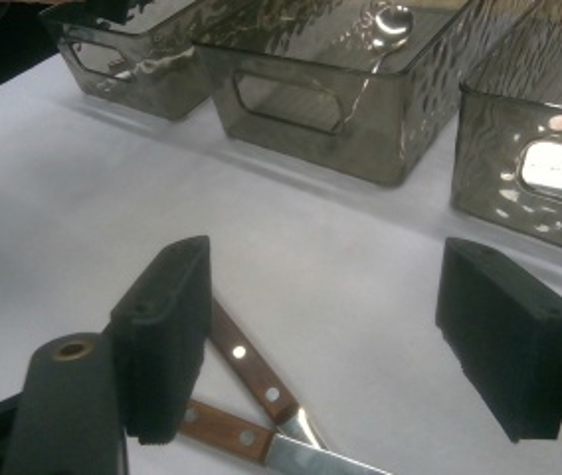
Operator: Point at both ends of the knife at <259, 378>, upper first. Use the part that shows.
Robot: <205, 306> and <318, 455>
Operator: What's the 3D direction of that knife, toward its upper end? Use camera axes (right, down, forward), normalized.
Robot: [-0.59, -0.54, 0.60]
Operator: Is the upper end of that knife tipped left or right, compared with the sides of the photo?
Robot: left
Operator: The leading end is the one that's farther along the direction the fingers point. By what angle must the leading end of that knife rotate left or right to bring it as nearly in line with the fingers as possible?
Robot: turn it 39° right
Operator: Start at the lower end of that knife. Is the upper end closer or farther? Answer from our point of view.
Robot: farther
